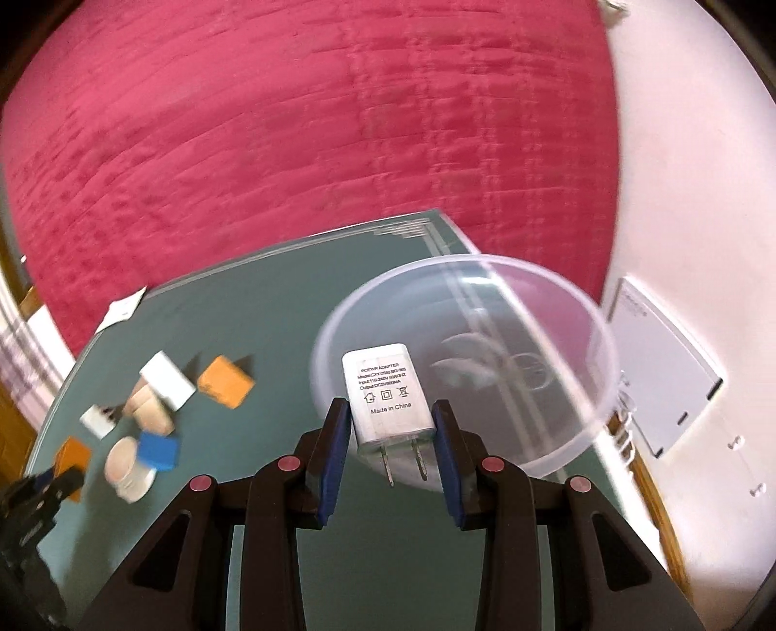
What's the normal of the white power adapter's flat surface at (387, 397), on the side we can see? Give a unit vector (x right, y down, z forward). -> (-0.07, -0.70, -0.71)
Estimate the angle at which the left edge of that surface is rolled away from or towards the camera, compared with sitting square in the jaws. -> 4° away
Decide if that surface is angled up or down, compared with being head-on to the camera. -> Up
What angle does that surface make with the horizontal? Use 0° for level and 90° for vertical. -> 9°
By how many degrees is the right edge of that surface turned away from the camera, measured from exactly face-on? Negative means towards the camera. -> -5
